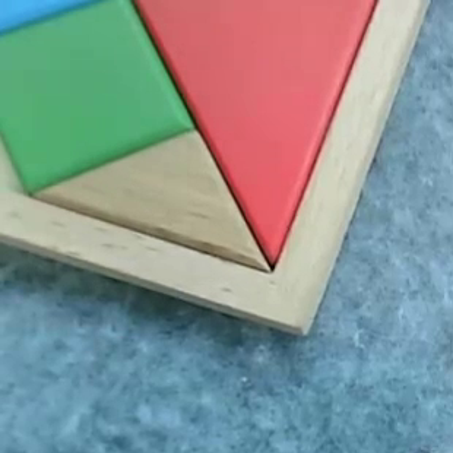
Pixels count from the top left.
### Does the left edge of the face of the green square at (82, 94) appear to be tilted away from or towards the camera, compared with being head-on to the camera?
away from the camera

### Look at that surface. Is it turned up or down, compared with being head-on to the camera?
up

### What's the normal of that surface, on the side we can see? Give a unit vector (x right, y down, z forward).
[-0.23, -0.34, -0.91]

